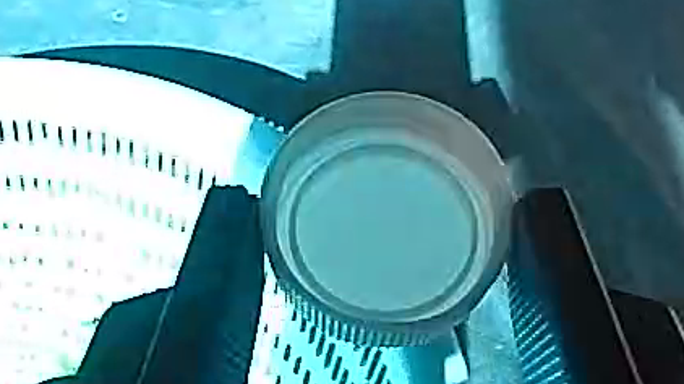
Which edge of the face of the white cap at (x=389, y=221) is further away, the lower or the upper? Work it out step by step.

Normal (right, down, forward): x=0.06, y=-0.27, z=-0.96
Result: Upper

